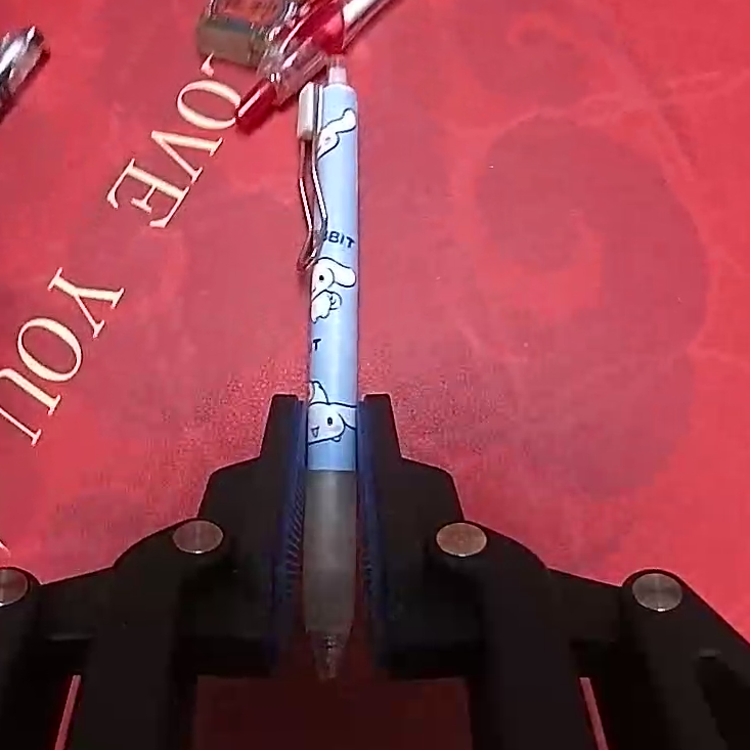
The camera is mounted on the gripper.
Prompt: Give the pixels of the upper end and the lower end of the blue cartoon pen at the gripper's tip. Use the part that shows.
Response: (329, 60) and (334, 676)

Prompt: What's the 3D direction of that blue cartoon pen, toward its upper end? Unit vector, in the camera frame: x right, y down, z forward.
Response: (-0.03, -0.97, 0.24)

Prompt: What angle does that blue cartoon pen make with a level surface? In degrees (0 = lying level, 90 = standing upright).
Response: 5°

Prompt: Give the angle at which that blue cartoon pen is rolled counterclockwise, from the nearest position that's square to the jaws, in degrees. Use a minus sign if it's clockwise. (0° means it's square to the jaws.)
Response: 1

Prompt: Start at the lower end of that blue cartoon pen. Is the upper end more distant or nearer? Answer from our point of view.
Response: more distant

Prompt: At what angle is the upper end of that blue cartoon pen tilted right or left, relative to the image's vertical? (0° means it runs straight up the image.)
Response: 0°

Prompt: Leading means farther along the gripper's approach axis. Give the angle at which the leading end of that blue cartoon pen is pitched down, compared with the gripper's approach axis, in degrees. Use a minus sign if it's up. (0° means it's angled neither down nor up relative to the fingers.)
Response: -50

